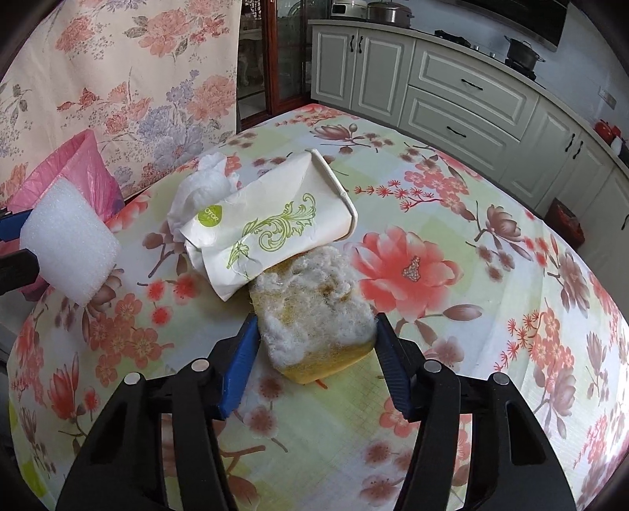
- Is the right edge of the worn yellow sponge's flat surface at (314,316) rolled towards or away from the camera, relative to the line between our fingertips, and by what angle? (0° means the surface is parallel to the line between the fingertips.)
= towards by 4°
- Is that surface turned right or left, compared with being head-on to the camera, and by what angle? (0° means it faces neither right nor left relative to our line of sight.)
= left by 5°
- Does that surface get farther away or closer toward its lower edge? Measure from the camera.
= closer
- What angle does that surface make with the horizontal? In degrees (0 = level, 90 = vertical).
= 6°
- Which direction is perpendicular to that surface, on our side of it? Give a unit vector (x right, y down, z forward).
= [-0.08, -0.51, -0.85]
